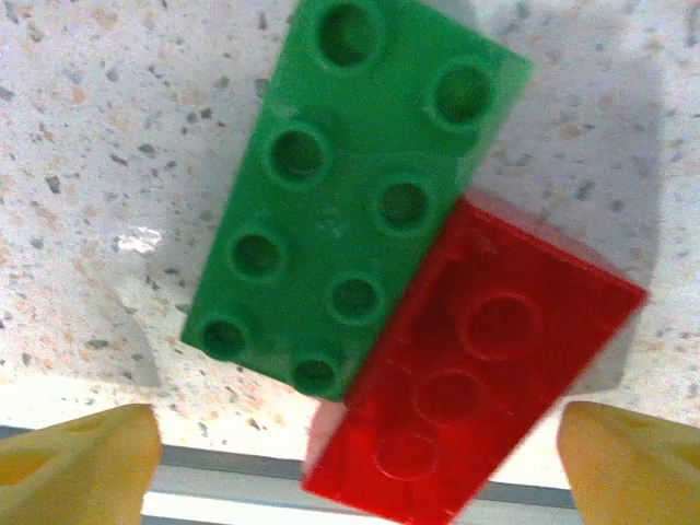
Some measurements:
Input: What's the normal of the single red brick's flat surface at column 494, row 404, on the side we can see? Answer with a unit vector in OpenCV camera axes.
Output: [-0.07, 0.35, -0.94]
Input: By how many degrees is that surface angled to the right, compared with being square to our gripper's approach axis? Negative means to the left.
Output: -3
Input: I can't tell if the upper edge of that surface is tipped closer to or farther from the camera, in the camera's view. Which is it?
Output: Closer
